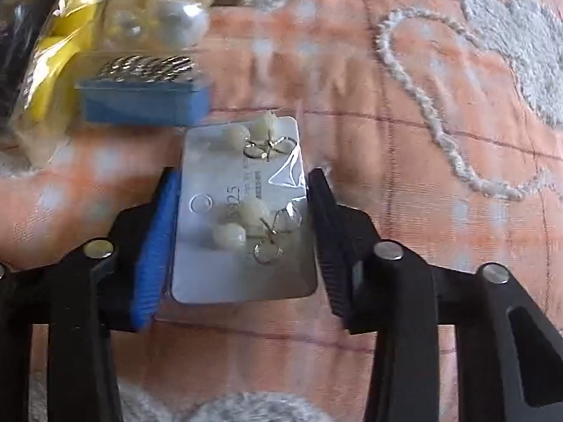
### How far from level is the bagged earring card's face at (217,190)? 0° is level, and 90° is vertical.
7°

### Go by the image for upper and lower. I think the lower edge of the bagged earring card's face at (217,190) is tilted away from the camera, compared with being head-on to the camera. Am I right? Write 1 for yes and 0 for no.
0

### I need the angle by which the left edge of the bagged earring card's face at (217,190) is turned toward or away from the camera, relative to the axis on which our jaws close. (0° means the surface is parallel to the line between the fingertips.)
away from the camera by 5°

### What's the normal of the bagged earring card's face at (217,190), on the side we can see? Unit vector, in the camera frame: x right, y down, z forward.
[0.00, -0.29, -0.96]

